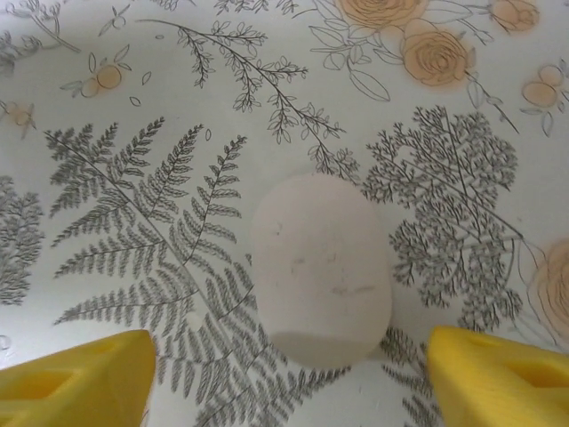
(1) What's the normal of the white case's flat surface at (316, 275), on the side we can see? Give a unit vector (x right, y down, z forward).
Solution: x=-0.10, y=-0.27, z=-0.96
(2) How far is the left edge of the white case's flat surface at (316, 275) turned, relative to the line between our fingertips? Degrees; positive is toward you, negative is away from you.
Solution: -5
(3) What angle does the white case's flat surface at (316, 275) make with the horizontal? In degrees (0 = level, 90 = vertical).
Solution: 1°
